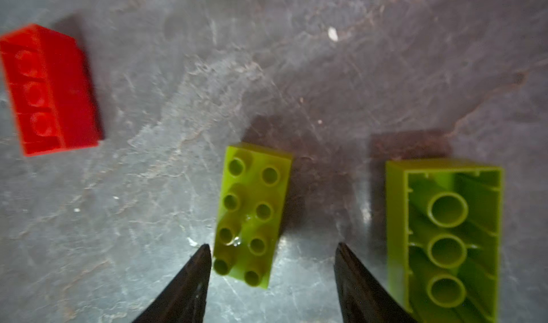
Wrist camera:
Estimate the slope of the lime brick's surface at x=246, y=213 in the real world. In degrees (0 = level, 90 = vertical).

4°

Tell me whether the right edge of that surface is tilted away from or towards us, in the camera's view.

Towards

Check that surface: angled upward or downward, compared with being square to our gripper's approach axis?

Up

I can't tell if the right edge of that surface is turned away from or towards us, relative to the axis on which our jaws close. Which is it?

Towards

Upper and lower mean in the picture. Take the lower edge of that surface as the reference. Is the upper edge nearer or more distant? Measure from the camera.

Nearer

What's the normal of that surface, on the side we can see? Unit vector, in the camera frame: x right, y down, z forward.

[-0.15, 0.12, -0.98]

